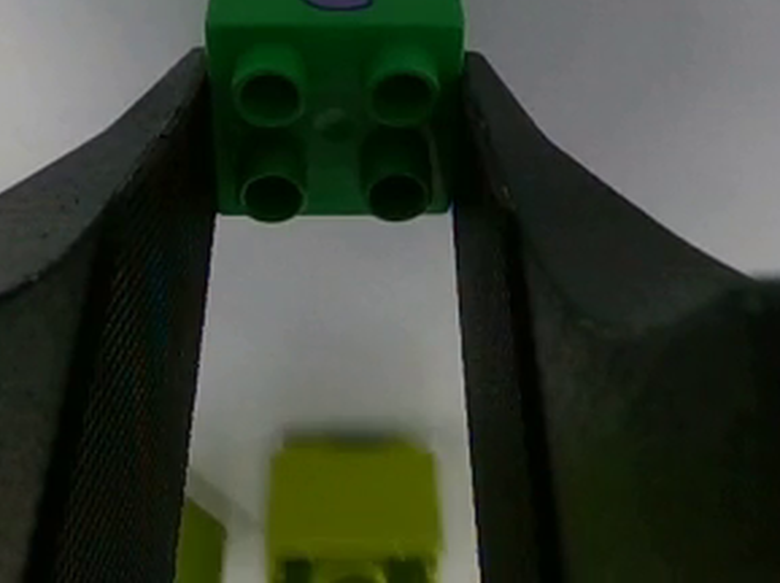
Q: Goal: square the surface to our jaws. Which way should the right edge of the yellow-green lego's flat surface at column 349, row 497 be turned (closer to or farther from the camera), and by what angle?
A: Turn it closer to the camera by 3°
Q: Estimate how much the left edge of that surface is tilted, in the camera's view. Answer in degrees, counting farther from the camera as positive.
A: -2
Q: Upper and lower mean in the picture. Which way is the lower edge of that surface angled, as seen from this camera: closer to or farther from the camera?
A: Closer
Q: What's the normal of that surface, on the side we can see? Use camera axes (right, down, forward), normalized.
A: (0.06, -0.69, -0.72)
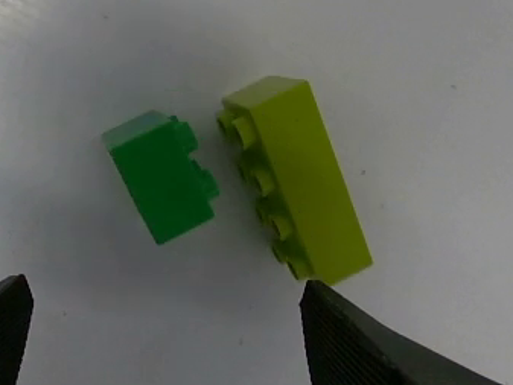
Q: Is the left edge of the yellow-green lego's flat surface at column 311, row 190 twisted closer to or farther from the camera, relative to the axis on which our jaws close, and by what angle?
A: Closer by 13°
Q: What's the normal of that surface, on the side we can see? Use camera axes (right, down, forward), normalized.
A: (0.33, 0.22, -0.92)
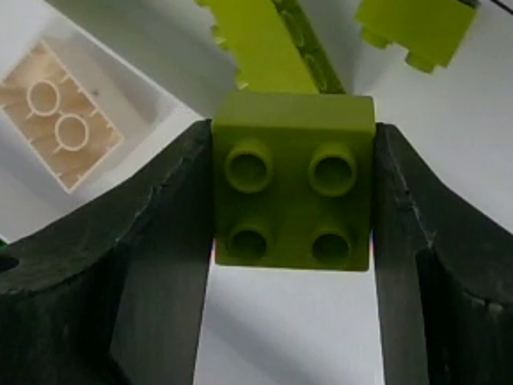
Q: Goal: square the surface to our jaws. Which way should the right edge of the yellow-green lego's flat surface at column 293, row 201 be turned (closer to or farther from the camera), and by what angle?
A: Turn it farther from the camera by 1°
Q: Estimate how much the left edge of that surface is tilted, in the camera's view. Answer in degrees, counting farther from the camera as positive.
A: 4
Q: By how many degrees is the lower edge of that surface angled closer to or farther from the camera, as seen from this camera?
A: Farther by 27°
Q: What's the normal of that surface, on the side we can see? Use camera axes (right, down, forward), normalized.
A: (-0.11, 0.45, -0.89)
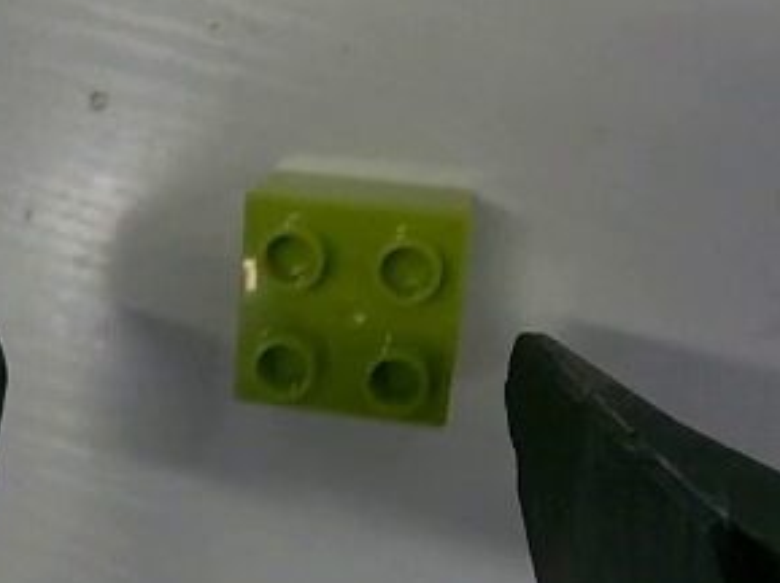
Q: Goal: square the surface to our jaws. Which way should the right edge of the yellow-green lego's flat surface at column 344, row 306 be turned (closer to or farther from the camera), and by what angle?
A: Turn it farther from the camera by 8°
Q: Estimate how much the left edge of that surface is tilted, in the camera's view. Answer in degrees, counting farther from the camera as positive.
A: 6
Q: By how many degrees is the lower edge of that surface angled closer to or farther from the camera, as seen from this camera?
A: Farther by 14°
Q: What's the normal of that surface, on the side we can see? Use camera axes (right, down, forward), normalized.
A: (-0.06, 0.23, -0.97)
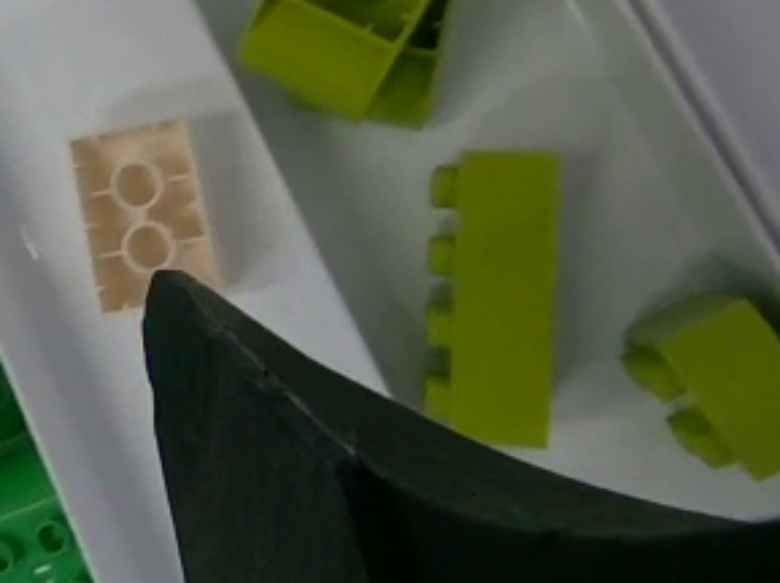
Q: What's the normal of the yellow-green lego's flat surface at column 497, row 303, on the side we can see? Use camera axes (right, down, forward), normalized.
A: (0.03, 0.09, -1.00)
